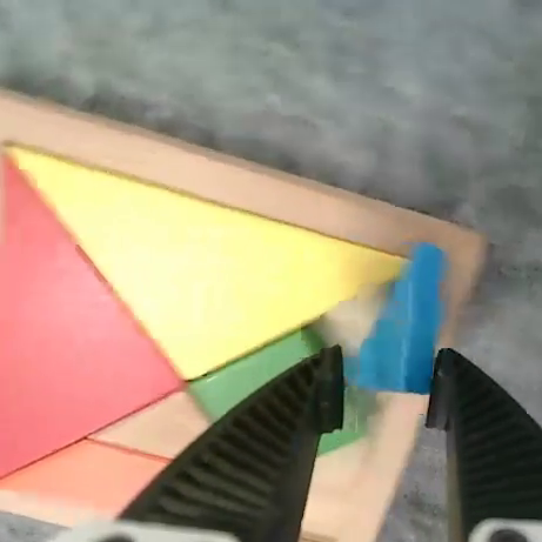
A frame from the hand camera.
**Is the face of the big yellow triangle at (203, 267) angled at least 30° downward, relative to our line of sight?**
No

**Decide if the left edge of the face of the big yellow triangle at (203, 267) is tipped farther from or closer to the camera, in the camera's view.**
Farther from the camera

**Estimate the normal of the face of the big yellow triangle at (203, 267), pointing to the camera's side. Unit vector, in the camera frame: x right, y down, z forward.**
x=-0.20, y=0.33, z=-0.92

